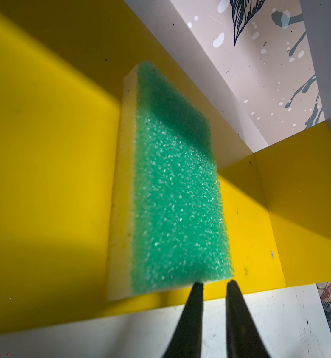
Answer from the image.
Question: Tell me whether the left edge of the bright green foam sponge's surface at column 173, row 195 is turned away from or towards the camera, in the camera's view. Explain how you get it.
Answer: Normal (right, down, forward): x=0.67, y=-0.33, z=-0.66
Result: Towards

